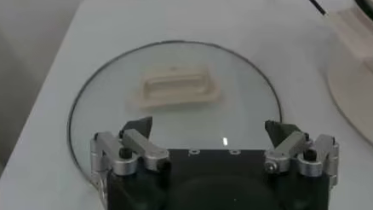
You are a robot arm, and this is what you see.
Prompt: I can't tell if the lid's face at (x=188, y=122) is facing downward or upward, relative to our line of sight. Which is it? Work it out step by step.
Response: Normal (right, down, forward): x=-0.02, y=-0.66, z=-0.75
Result: Upward.

